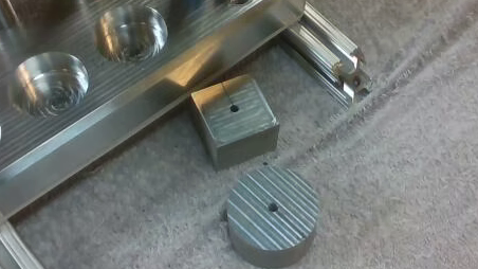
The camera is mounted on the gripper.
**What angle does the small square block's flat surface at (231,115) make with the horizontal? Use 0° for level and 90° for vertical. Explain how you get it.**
Normal (right, down, forward): [-0.01, -0.50, -0.87]
Up: [-0.01, -0.50, -0.86]
Result: 0°.

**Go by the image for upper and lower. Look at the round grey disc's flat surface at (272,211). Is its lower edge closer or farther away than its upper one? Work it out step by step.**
Normal (right, down, forward): [-0.01, -0.49, -0.87]
Result: Closer.

